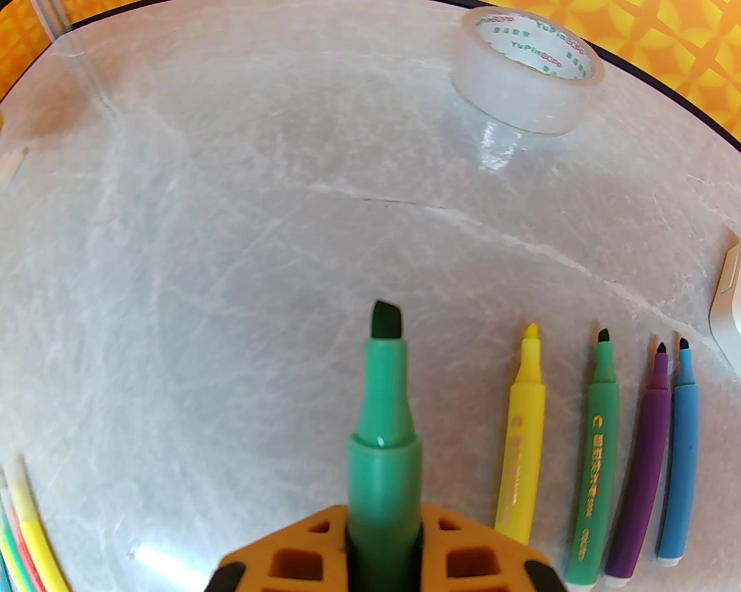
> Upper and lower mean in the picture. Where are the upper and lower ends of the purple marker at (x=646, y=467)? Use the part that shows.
(x=661, y=343) and (x=610, y=586)
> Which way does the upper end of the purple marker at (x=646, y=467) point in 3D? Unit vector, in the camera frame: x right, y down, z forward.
x=0.29, y=-0.89, z=0.35
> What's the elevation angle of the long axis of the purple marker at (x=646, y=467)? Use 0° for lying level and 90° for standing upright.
2 deg
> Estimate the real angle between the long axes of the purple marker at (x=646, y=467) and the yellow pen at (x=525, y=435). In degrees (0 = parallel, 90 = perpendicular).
9 deg
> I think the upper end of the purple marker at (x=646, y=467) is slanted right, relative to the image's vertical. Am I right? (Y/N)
Y
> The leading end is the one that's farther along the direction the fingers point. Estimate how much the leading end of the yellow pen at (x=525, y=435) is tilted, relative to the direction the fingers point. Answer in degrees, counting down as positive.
-42
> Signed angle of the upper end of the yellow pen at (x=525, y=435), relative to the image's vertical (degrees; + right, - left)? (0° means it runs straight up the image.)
5
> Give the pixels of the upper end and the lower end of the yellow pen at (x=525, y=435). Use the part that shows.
(x=529, y=323) and (x=511, y=543)
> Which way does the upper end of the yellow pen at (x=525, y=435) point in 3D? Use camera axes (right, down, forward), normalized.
x=0.14, y=-0.91, z=0.40
